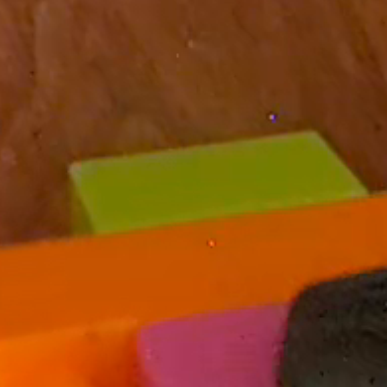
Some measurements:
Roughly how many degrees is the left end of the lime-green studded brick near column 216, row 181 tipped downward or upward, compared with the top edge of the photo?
7° downward
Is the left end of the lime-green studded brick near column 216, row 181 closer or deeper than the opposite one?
closer
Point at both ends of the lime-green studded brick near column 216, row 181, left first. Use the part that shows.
column 71, row 199 and column 362, row 162
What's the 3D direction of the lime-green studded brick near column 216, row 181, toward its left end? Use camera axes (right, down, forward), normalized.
x=-0.97, y=0.12, z=-0.21
